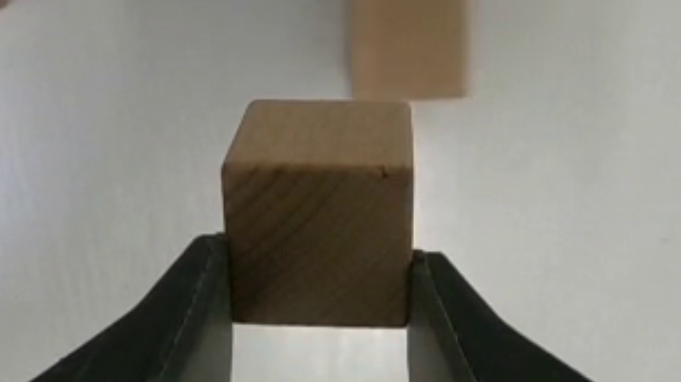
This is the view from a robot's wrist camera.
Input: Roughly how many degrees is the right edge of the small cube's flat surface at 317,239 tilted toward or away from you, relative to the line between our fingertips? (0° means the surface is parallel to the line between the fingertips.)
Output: 5° toward.
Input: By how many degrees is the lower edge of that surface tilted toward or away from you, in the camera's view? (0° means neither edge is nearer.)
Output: 30° away.
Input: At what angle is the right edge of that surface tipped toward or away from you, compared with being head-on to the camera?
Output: 7° toward.
